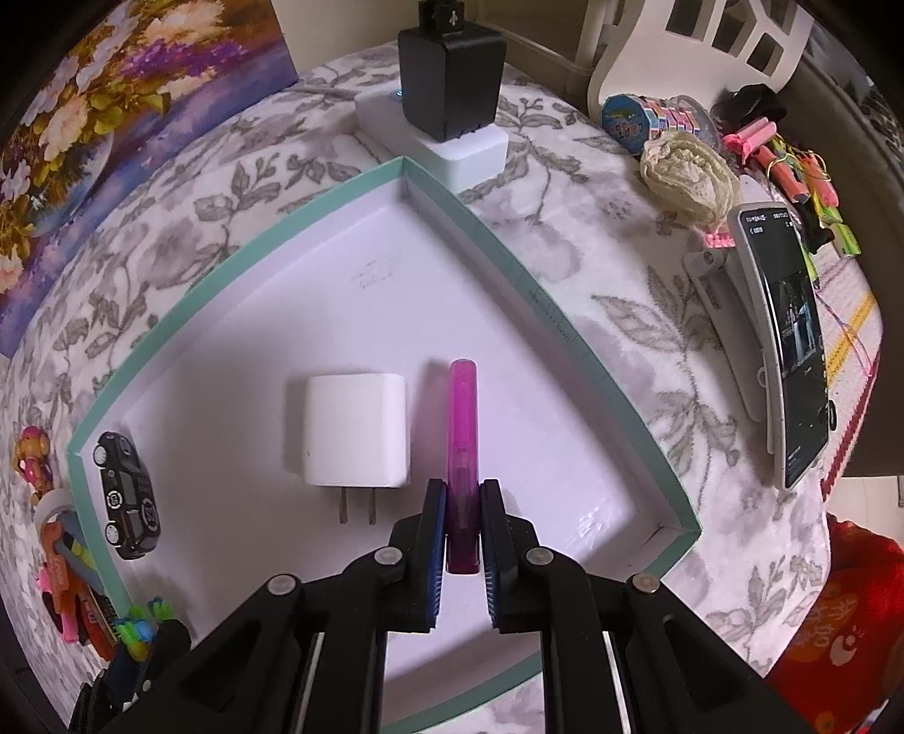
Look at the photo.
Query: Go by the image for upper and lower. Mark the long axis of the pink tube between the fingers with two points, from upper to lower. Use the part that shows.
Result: (463, 359) and (462, 574)
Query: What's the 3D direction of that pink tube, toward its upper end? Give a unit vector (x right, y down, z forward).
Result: [0.02, -0.82, 0.57]
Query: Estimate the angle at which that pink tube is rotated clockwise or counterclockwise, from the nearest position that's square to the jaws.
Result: clockwise by 1°
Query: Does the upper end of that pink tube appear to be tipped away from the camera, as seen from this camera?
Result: yes
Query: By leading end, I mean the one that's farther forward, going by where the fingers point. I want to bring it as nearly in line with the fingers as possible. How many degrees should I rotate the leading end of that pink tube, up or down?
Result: turn it down by 46°
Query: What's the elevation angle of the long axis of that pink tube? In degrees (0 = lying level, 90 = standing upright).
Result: 18°
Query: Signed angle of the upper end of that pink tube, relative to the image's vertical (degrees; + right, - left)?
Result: 0
